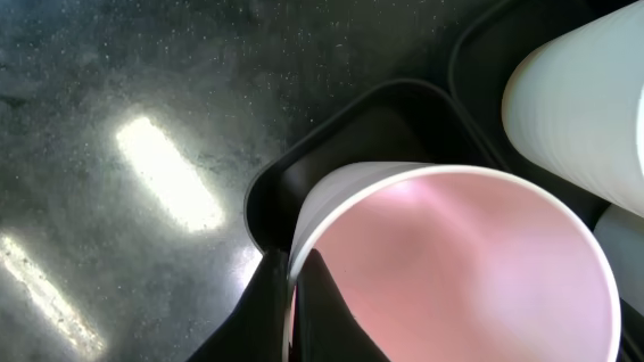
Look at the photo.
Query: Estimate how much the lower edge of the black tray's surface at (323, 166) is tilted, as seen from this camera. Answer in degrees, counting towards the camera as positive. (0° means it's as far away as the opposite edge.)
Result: -5
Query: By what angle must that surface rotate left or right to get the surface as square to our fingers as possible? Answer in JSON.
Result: {"turn": "left", "degrees": 1}
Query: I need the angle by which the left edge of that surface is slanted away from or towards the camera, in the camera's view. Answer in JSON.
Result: {"direction": "towards", "degrees": 5}
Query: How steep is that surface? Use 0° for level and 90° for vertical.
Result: 2 degrees
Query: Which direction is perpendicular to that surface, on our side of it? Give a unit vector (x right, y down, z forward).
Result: x=0.08, y=0.13, z=-0.99
